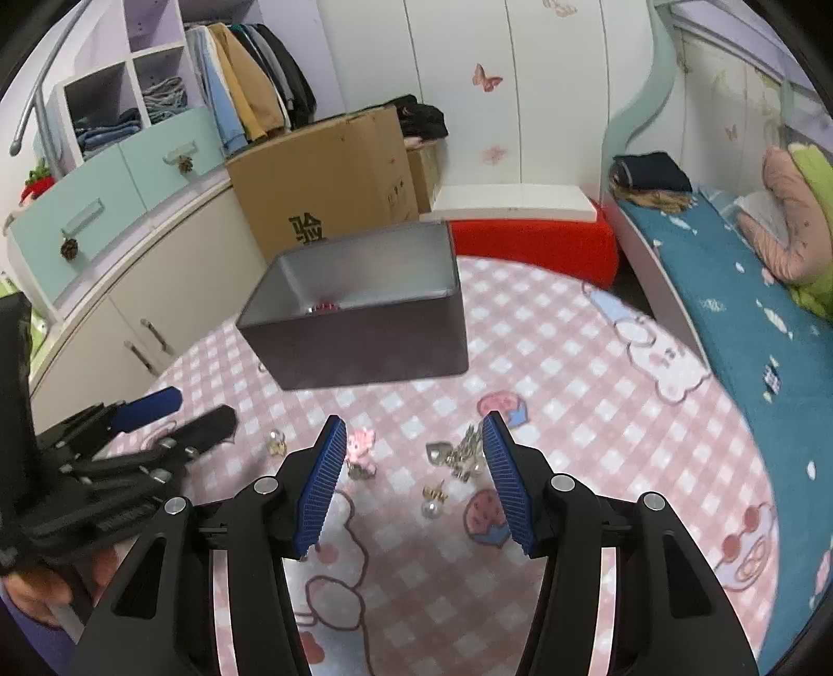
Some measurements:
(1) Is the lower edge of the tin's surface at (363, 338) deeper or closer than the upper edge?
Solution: deeper
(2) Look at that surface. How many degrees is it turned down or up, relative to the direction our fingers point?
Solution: 31° down
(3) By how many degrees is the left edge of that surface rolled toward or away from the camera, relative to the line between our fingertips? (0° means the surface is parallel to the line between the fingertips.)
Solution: 1° away from the camera
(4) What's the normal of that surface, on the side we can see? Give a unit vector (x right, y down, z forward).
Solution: x=-0.01, y=0.70, z=-0.71
